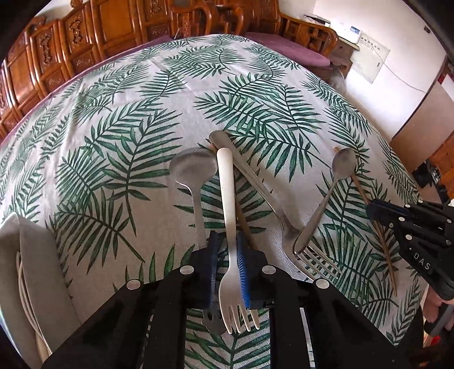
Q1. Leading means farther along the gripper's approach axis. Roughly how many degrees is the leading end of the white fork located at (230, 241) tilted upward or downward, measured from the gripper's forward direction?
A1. 53 deg upward

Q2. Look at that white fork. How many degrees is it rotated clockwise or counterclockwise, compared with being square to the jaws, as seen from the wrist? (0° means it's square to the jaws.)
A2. 2 deg counterclockwise

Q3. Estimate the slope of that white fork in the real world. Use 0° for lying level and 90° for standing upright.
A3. 4 deg

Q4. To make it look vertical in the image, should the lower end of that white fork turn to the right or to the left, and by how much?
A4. turn it 2 deg to the left

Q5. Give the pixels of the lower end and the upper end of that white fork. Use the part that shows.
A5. (233, 333) and (226, 148)

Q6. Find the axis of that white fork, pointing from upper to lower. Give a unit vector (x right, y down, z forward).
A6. x=0.03, y=0.91, z=-0.41

